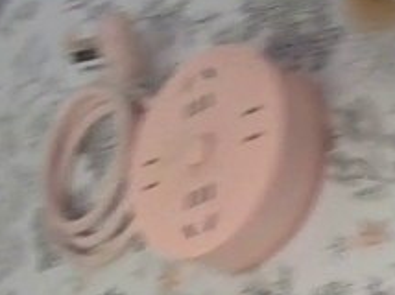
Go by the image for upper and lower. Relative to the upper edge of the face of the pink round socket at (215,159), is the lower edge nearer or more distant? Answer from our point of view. nearer
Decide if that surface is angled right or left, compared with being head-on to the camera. left
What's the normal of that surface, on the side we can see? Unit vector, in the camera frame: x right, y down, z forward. x=-0.72, y=-0.31, z=-0.62
